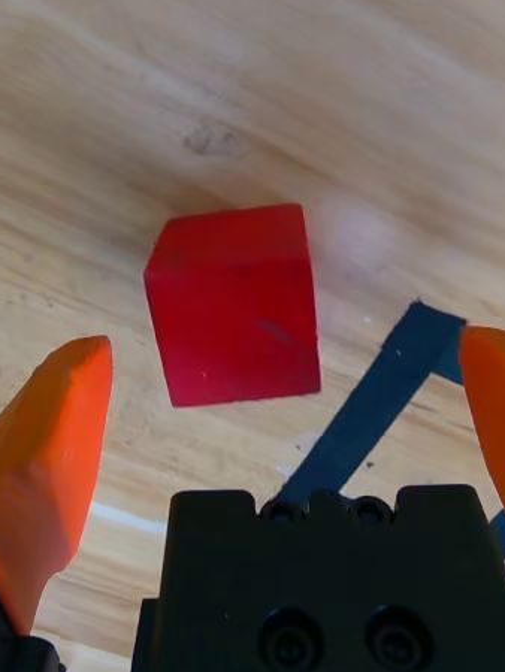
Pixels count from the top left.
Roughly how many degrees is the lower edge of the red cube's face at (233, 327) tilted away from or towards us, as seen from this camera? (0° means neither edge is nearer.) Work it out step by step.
Normal (right, down, forward): x=0.00, y=0.51, z=-0.86
Result: 30° away from us
